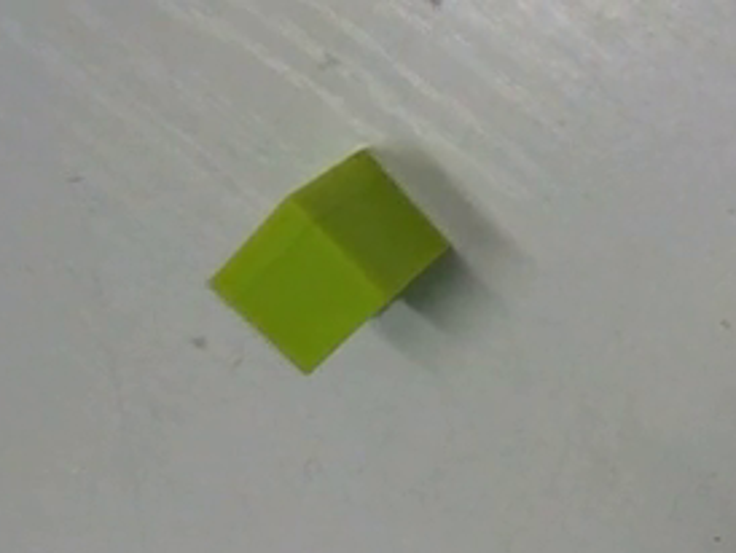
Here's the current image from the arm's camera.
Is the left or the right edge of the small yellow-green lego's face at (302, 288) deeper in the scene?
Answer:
the left edge
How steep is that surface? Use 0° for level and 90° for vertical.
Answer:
4°
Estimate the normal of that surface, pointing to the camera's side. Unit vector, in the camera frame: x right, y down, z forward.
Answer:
[-0.44, 0.36, -0.83]
